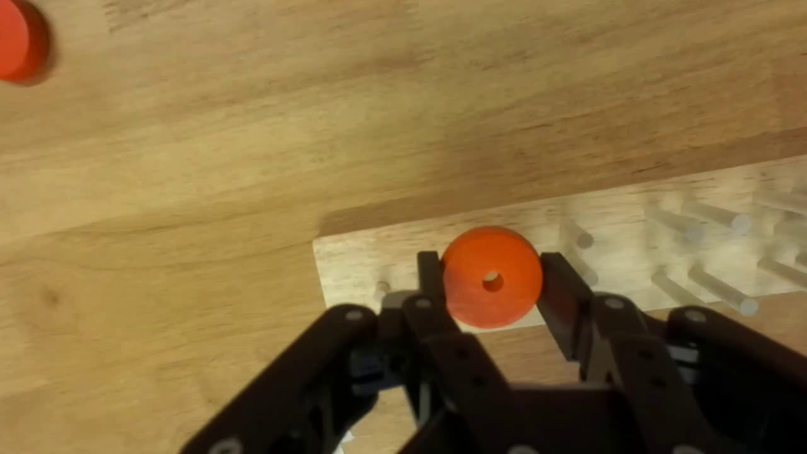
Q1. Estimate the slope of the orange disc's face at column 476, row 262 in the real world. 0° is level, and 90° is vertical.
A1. 7 degrees.

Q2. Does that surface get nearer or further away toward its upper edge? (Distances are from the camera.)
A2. Nearer.

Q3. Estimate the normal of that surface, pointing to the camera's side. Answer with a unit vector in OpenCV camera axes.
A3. (-0.05, 0.07, -1.00)

